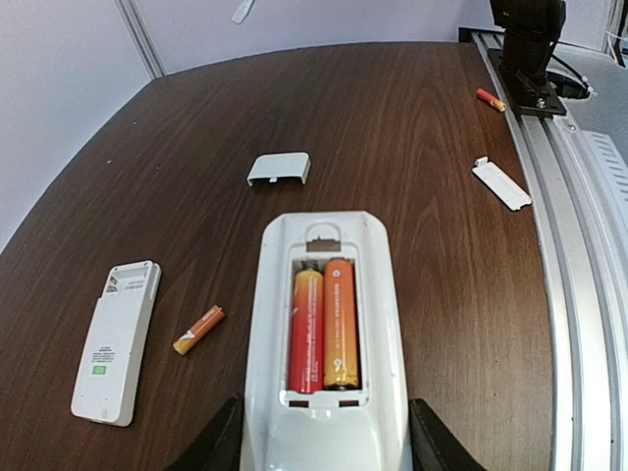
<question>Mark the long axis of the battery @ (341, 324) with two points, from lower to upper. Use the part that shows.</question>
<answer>(343, 390) and (337, 259)</answer>
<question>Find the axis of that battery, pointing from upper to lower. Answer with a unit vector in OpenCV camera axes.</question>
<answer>[0.00, 0.76, -0.65]</answer>
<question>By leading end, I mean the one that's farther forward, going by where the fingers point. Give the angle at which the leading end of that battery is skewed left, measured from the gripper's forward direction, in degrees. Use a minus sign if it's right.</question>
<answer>2</answer>
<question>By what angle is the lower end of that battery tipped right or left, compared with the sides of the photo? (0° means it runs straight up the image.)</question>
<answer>3° right</answer>
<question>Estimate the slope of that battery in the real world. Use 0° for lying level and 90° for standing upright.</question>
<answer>1°</answer>
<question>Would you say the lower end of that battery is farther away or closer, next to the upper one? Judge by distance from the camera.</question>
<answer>closer</answer>
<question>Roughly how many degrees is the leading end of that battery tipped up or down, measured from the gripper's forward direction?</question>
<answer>27° up</answer>
